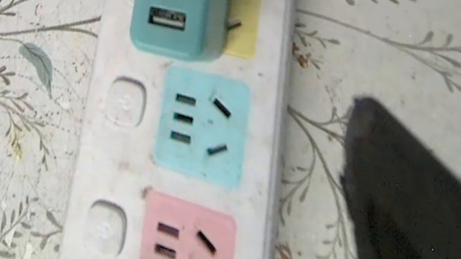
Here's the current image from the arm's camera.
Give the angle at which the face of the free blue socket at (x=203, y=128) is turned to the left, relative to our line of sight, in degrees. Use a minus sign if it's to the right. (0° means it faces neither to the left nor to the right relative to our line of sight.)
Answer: 12
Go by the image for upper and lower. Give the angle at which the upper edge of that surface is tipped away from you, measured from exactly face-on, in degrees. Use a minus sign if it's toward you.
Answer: -8
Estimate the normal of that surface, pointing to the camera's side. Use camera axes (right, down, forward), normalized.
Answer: x=-0.15, y=0.13, z=-0.98
